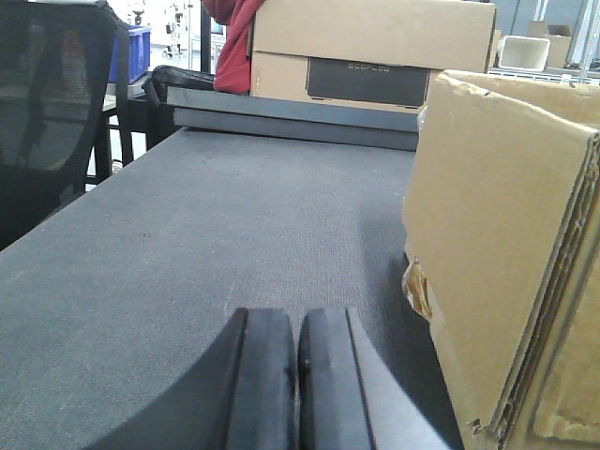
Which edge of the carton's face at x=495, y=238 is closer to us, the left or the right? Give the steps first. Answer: Normal (right, down, forward): x=-0.99, y=-0.11, z=0.03
Result: Right
